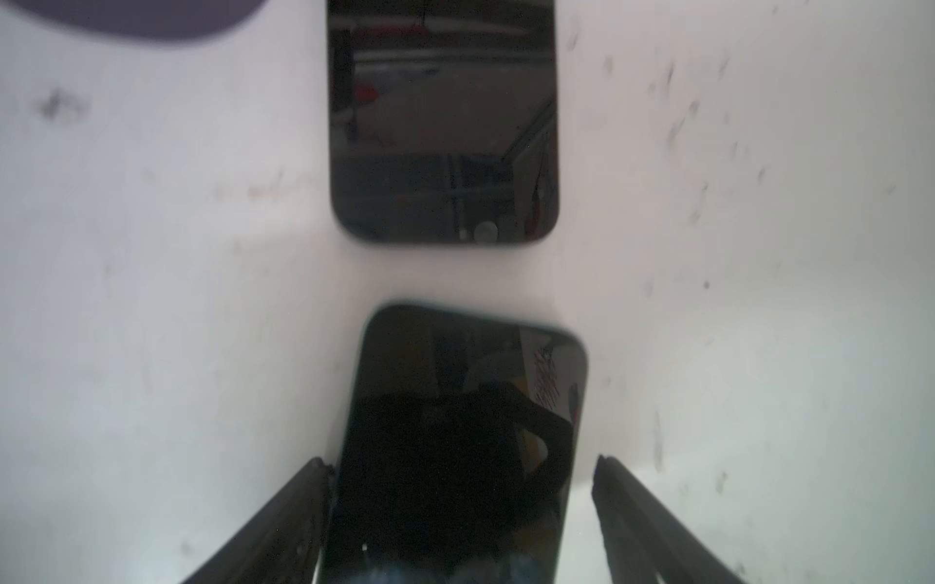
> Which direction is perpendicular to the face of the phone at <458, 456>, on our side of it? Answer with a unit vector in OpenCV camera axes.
(0.20, 0.00, -0.98)
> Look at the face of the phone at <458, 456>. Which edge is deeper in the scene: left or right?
Right
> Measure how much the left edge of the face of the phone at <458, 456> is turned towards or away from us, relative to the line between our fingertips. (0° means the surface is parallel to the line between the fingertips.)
Towards by 11°
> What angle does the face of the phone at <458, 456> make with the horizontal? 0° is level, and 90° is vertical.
1°
